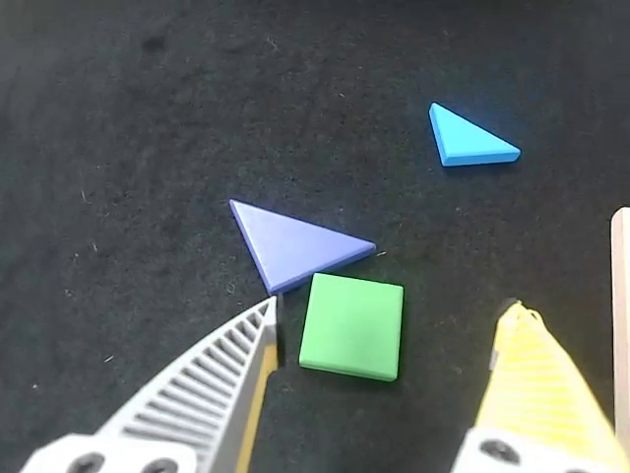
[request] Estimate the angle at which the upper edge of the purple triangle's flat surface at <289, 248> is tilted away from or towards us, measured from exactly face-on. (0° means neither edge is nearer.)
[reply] 24 deg away.
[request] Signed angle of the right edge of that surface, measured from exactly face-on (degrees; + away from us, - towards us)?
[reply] -4
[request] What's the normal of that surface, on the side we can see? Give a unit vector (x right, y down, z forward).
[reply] [-0.01, -0.44, -0.90]
